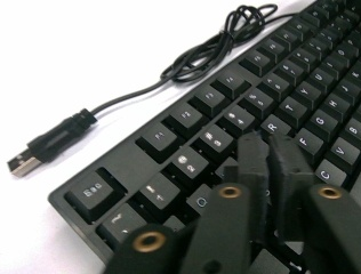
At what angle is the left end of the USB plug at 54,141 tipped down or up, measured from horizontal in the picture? 37 degrees down
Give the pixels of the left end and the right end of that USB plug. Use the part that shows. 11,173 and 91,113
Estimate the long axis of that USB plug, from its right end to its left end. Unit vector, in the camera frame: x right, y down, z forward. [-0.69, 0.68, -0.25]
